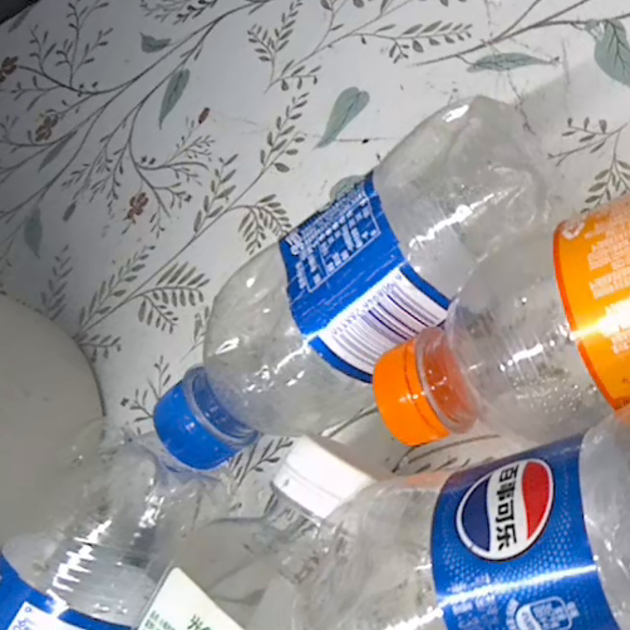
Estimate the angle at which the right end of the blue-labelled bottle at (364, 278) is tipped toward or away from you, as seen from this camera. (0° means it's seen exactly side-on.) Toward me by 21 degrees.
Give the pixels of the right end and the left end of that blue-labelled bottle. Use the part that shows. (526, 122) and (184, 451)
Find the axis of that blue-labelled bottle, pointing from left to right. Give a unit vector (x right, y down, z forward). [0.66, -0.64, -0.40]
